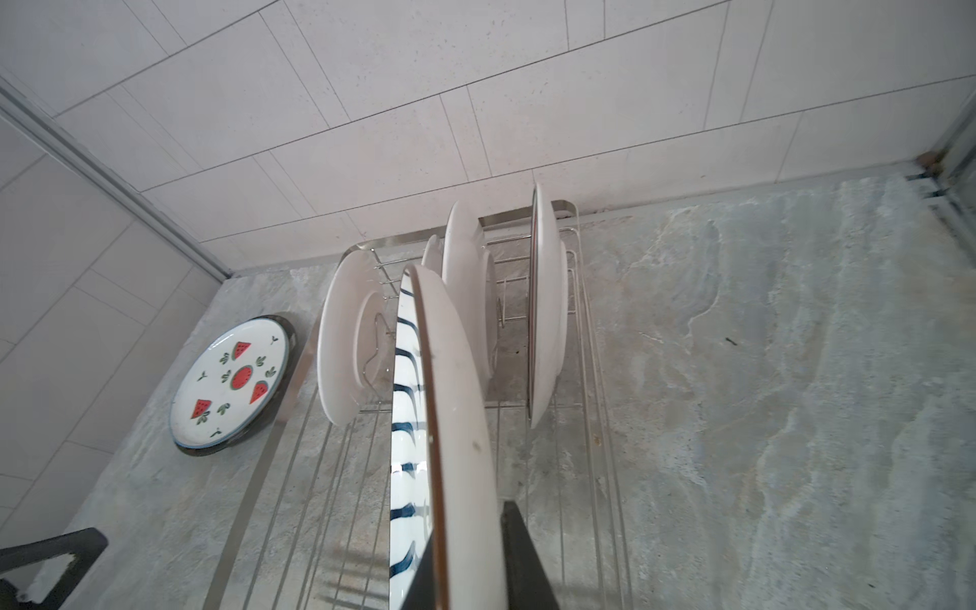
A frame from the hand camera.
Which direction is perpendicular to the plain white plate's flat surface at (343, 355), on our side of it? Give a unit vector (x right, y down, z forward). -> [0.95, 0.04, -0.31]
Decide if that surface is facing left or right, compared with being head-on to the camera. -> Right
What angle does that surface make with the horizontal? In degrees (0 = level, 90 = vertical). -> 87 degrees
